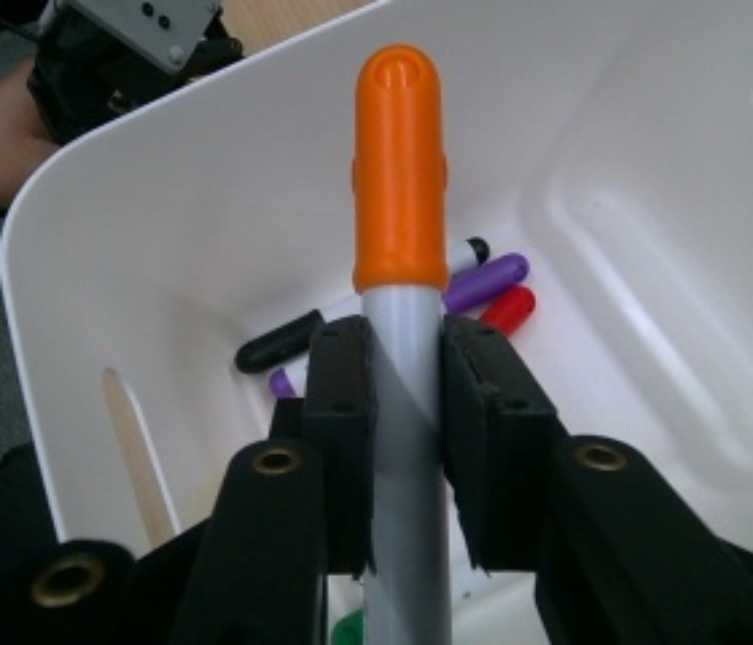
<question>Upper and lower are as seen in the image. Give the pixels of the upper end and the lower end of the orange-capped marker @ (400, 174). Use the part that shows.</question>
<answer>(399, 46) and (401, 290)</answer>
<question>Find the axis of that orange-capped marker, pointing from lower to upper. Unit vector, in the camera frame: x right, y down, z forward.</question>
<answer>x=0.00, y=-0.99, z=0.15</answer>
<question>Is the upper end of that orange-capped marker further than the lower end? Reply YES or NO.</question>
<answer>YES</answer>
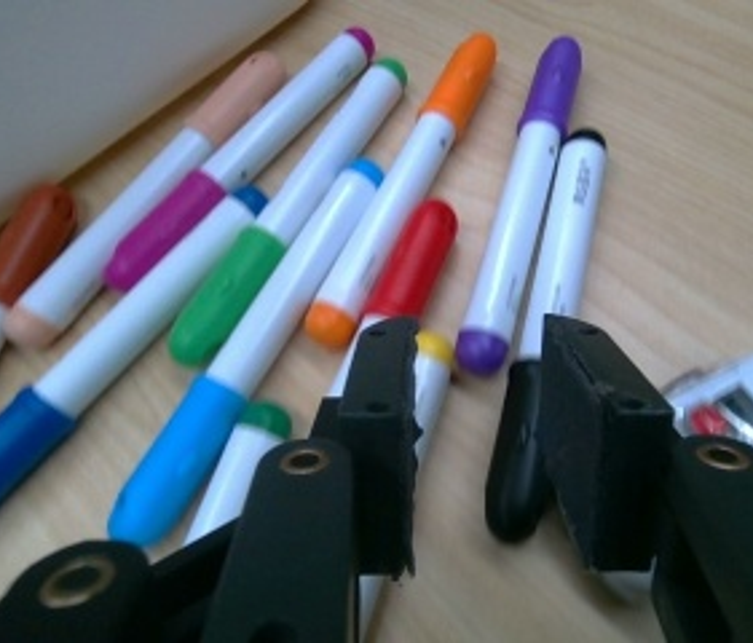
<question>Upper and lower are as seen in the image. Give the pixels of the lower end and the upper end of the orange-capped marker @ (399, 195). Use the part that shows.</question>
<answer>(317, 341) and (489, 36)</answer>
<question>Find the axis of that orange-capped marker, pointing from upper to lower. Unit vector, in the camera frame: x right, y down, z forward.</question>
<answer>x=-0.43, y=0.83, z=-0.34</answer>
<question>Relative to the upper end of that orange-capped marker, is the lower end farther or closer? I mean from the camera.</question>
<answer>Closer.</answer>
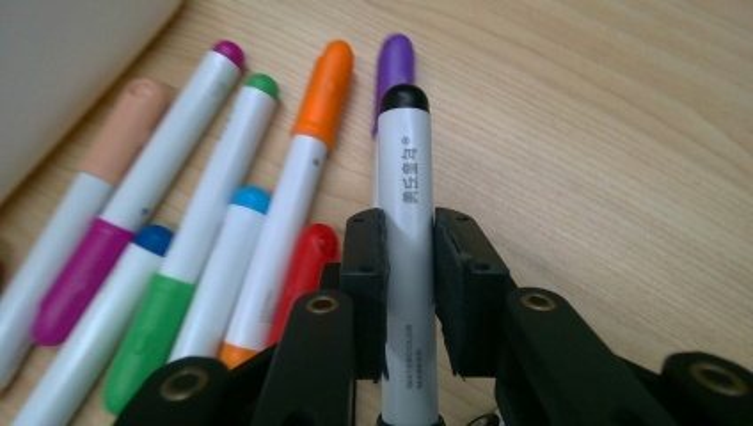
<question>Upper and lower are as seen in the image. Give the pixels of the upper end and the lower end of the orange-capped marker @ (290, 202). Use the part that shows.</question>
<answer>(344, 42) and (235, 367)</answer>
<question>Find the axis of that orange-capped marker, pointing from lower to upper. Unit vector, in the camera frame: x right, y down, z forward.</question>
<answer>x=0.26, y=-0.94, z=0.23</answer>
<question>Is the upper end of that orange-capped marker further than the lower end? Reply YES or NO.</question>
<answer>YES</answer>
